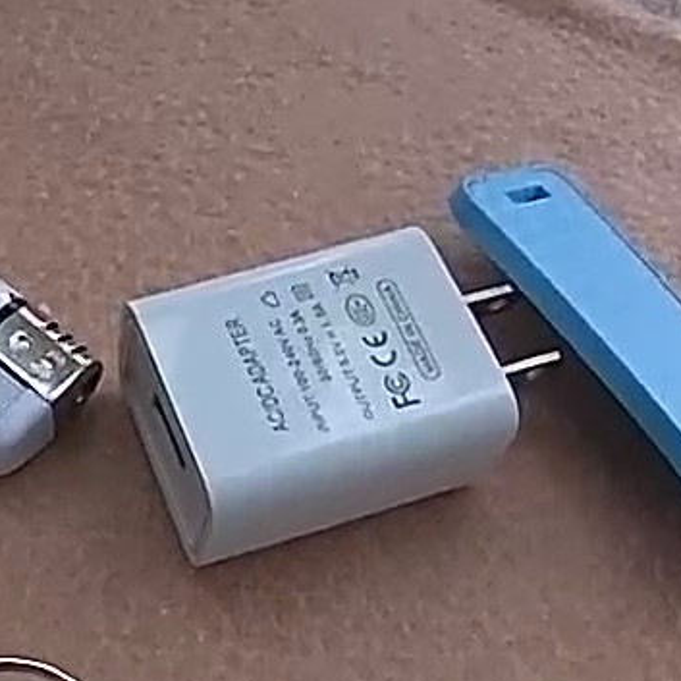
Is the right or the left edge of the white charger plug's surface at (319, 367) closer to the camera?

left

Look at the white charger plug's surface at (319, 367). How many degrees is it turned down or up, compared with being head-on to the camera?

up by 31°

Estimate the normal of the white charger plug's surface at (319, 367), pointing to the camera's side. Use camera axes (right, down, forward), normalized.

(0.21, -0.52, -0.83)

